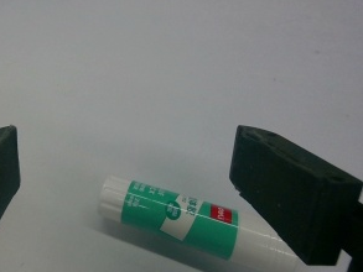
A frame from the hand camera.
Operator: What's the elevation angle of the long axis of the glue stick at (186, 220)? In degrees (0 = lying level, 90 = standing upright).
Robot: 1 degree
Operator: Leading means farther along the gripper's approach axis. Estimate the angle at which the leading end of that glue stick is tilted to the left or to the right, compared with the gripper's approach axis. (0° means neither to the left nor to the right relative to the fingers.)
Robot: 69 degrees to the left
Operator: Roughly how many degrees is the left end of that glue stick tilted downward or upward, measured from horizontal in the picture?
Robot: 18 degrees upward
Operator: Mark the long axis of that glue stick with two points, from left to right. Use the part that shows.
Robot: (101, 191) and (297, 257)
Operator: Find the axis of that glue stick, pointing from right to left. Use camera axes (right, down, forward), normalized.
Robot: (-0.97, -0.24, 0.01)
